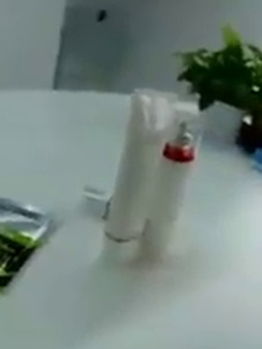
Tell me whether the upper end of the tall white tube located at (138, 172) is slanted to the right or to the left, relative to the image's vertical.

right

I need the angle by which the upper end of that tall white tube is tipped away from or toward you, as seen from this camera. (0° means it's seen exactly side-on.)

20° toward

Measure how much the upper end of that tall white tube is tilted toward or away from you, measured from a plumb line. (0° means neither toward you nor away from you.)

2° away

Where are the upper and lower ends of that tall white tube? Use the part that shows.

(157, 92) and (116, 253)

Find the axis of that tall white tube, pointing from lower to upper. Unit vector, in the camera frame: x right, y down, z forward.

(0.24, -0.92, -0.33)

